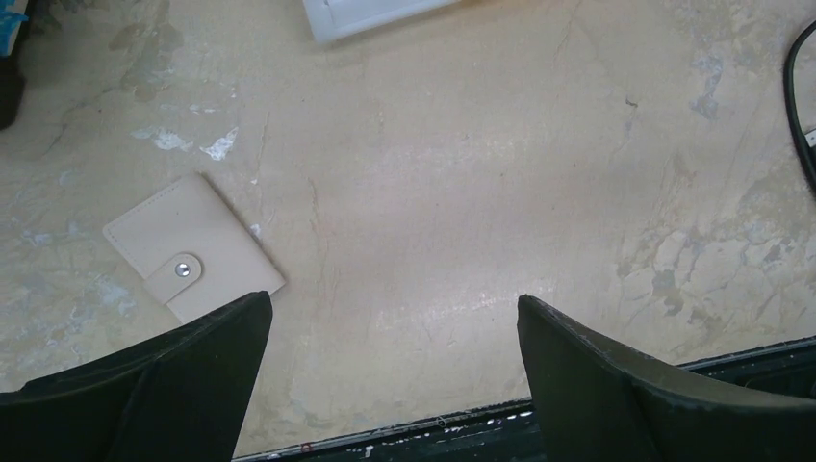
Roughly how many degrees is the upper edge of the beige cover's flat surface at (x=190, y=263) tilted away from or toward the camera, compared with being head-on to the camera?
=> Toward the camera by 4 deg
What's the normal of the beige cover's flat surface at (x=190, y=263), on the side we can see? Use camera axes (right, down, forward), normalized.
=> x=0.42, y=0.01, z=-0.91
